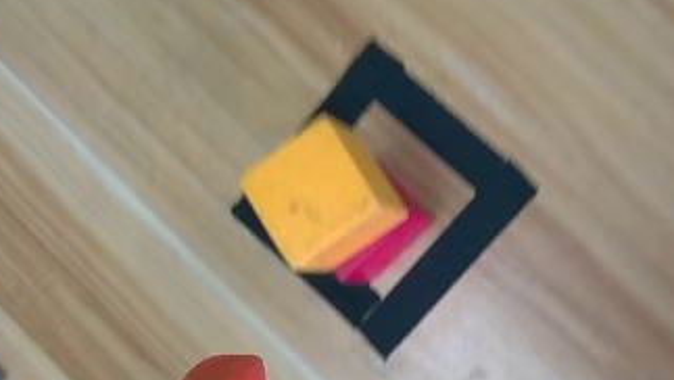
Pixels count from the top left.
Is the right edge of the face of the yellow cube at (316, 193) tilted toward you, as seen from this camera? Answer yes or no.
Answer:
Yes.
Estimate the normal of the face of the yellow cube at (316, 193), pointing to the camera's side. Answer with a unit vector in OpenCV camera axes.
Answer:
[-0.37, -0.11, -0.92]
